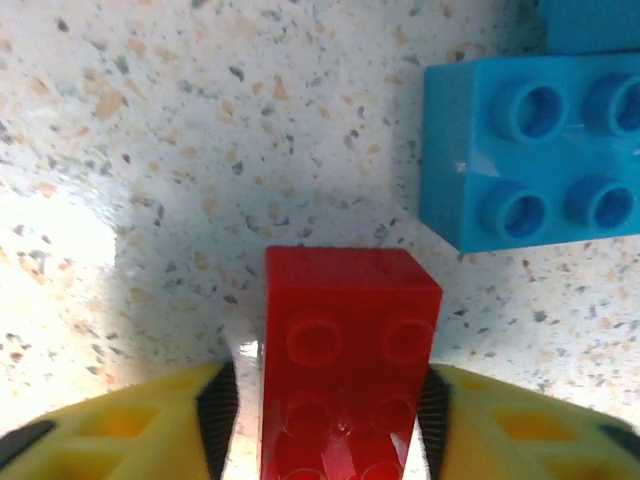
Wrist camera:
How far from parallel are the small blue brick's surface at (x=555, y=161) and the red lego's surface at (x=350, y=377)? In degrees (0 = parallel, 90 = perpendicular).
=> 2°.
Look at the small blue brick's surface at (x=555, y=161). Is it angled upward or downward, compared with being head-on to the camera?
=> Down.
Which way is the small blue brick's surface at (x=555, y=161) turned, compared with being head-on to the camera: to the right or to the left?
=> Right.
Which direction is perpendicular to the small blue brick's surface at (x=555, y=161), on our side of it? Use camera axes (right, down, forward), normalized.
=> (0.09, 0.35, -0.93)
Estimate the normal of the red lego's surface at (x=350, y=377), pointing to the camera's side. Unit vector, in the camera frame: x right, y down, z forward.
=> (0.12, 0.35, -0.93)
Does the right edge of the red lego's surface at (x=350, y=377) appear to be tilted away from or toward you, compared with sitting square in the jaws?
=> Away.
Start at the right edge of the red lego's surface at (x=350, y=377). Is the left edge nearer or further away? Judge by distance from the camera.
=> Nearer.
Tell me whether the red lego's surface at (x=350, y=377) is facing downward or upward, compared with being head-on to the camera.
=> Down.
